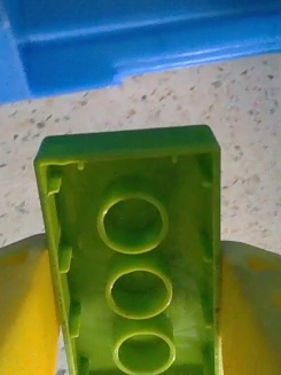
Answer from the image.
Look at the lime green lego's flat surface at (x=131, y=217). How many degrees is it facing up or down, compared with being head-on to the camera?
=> 31 degrees down
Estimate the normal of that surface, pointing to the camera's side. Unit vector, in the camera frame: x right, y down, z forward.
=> (0.02, 0.45, -0.89)
